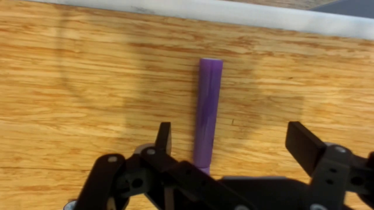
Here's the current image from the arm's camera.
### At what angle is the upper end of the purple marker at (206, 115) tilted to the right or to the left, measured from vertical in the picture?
6° right

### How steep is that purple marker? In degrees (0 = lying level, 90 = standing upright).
3°

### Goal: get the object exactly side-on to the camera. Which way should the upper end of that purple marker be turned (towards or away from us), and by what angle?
turn it 22° away from us

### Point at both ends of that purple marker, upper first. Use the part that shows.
(212, 58) and (200, 173)

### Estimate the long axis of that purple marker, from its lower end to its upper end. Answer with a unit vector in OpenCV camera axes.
x=0.07, y=-0.95, z=-0.32

